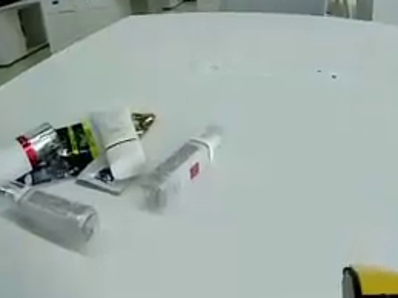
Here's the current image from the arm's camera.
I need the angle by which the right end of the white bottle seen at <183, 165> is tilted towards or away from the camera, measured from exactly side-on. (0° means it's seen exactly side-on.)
39 deg away

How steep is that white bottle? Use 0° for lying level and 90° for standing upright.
1 deg

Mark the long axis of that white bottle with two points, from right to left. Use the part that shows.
<221, 129> and <145, 200>

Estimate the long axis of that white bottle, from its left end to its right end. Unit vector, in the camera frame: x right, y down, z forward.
(0.54, -0.51, 0.66)

